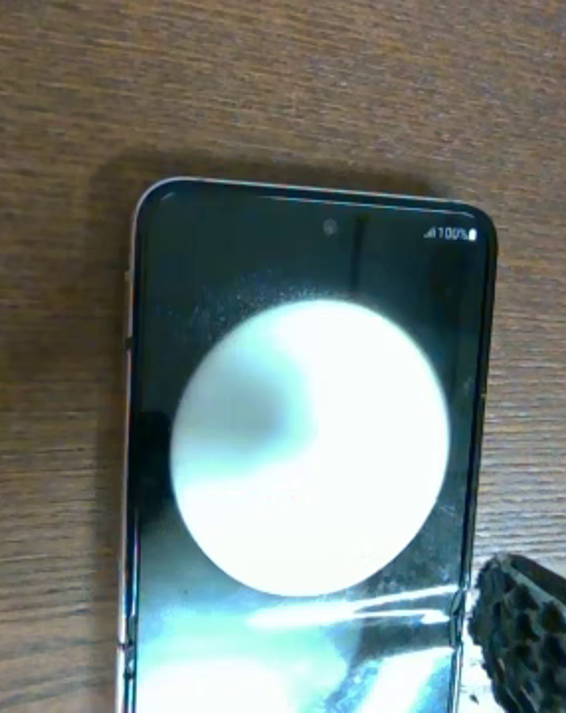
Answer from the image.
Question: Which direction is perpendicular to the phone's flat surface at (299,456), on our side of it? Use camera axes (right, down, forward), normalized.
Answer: [0.35, 0.11, -0.93]

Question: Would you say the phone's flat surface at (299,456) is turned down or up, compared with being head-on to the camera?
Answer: Down

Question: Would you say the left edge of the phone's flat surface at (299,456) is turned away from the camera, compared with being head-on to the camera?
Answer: No

